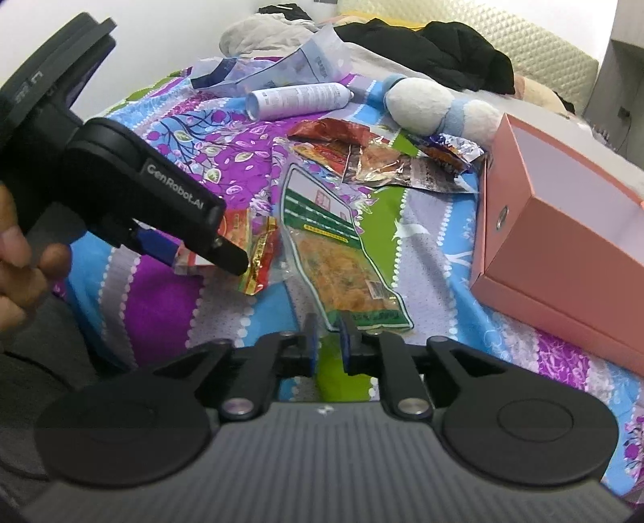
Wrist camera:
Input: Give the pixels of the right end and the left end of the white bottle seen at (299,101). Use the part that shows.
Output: (353,94) and (245,111)
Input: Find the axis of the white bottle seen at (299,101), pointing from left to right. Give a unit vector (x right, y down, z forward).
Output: [0.78, -0.42, 0.47]
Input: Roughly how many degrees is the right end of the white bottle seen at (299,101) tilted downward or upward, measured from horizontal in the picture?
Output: upward by 9°
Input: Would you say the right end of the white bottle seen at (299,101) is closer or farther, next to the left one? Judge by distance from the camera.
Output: farther
